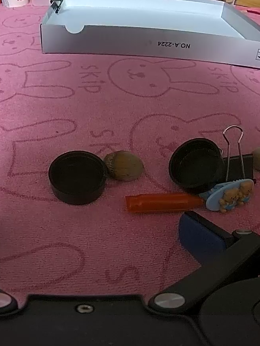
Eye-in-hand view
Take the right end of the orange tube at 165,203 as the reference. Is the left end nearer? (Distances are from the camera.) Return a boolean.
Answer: true
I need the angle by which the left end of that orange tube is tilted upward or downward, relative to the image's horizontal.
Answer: downward by 2 deg
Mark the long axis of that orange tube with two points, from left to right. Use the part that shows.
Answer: 125,203 and 204,201
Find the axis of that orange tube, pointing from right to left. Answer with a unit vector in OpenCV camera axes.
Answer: (-0.99, 0.00, -0.17)
